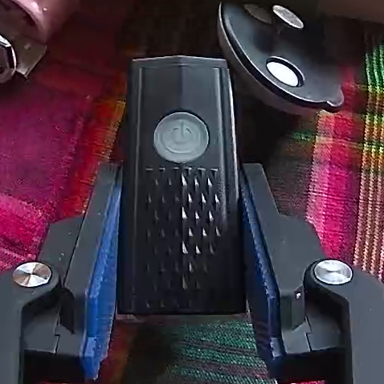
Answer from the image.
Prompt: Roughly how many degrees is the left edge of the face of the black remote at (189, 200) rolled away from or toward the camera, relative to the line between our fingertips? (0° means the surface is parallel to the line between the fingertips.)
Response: Away from the camera by 2 deg

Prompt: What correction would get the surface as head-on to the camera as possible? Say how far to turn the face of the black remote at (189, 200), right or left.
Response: 0 deg

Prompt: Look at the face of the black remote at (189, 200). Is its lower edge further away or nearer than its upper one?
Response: Nearer

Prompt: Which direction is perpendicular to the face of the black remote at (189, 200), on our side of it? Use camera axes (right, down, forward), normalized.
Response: [0.00, -0.37, -0.93]

